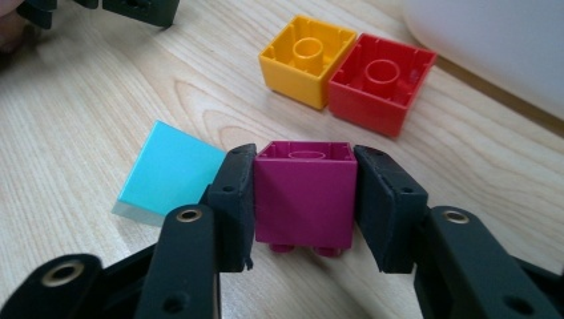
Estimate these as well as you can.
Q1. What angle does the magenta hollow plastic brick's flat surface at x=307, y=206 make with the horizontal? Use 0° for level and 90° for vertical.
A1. 42°

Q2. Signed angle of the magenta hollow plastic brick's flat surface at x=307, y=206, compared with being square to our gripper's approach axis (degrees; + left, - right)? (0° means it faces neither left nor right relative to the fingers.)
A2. 6

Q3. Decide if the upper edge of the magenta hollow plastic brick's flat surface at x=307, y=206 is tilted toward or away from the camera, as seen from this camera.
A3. toward the camera

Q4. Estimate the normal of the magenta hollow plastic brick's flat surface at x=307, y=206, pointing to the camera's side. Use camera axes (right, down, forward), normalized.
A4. (-0.09, 0.23, -0.97)

